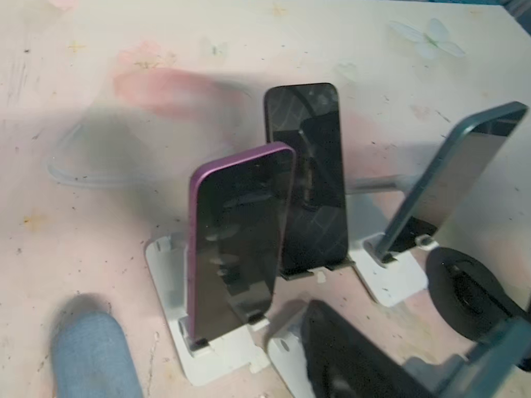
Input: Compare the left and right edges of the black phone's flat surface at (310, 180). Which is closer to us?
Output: Left.
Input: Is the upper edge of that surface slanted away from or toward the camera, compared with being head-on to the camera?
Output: Toward.
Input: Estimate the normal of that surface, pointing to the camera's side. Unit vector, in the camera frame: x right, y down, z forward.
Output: (0.54, 0.19, -0.82)
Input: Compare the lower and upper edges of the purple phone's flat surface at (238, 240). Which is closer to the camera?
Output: Upper.
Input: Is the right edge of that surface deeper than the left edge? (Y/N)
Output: Y
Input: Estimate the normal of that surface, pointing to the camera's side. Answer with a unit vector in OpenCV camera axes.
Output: (0.61, 0.55, -0.57)
